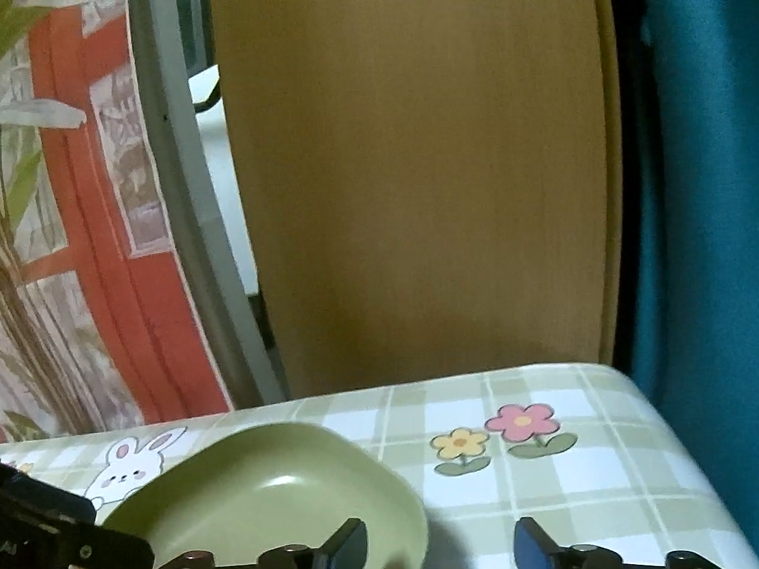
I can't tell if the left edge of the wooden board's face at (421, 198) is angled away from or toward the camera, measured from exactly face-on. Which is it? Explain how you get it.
Normal (right, down, forward): x=-0.37, y=0.33, z=-0.87
Result: Away
